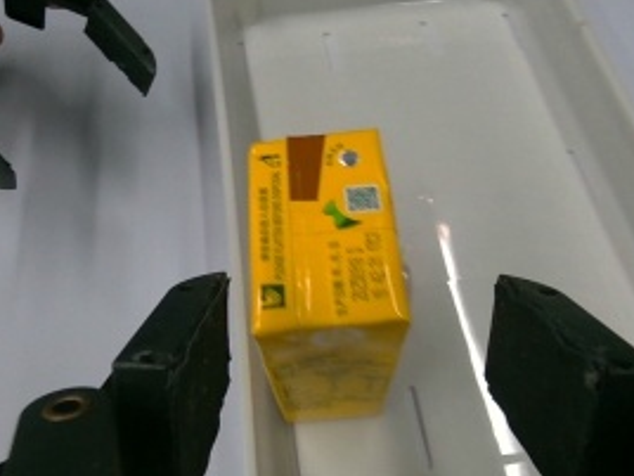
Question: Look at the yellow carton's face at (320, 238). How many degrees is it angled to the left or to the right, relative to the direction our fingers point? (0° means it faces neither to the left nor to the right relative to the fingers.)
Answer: 3° to the left

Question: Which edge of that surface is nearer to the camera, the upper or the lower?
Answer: the lower edge

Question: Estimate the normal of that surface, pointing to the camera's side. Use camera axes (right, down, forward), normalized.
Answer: x=-0.01, y=-0.53, z=-0.85

